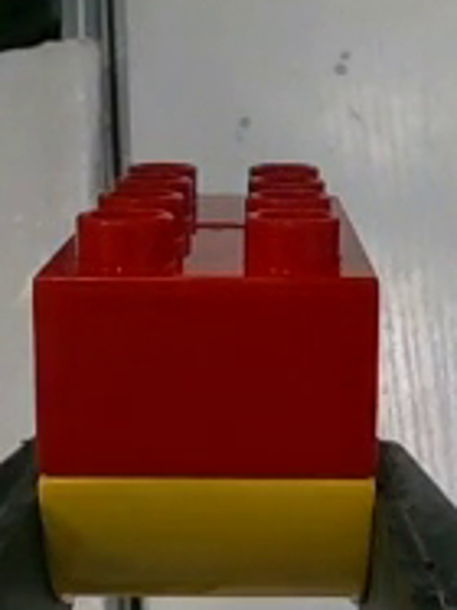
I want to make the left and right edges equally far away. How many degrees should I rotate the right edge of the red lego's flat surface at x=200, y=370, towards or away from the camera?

Turn it 3° away from the camera

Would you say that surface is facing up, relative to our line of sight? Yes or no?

No

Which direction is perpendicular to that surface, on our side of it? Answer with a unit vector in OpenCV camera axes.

x=-0.02, y=0.23, z=-0.97

